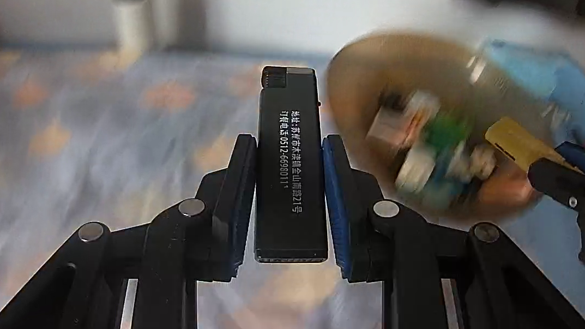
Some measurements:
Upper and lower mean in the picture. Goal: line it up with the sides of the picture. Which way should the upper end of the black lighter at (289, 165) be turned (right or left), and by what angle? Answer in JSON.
{"turn": "right", "degrees": 1}

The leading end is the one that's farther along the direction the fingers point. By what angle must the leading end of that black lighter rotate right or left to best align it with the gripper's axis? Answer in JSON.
{"turn": "none", "degrees": 0}

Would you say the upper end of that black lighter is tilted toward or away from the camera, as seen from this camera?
Away

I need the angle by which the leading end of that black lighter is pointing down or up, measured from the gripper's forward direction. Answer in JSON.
{"direction": "up", "degrees": 31}

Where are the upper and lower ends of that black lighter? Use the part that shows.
(288, 66) and (291, 263)

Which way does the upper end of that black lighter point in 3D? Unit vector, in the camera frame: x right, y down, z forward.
[-0.02, -0.90, 0.43]

